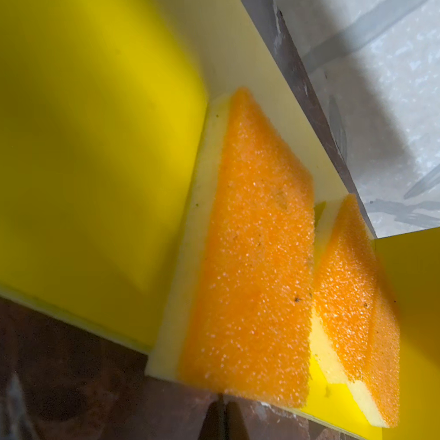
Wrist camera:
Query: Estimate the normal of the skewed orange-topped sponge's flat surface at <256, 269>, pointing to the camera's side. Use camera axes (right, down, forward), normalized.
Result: [0.67, -0.28, -0.69]
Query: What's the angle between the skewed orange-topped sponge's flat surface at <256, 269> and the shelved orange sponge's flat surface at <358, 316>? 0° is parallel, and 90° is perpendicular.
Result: 5 deg.
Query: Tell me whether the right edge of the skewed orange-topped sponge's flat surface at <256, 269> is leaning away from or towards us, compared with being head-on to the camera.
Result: Away from us.
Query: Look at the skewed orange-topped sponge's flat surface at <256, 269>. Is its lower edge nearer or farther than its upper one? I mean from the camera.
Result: Nearer.
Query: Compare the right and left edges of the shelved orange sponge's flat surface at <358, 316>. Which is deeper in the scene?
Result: The right edge.
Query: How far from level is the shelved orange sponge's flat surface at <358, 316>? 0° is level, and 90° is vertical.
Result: 2 deg.
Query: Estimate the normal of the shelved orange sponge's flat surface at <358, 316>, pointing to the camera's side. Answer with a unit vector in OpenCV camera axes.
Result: [0.72, -0.23, -0.66]
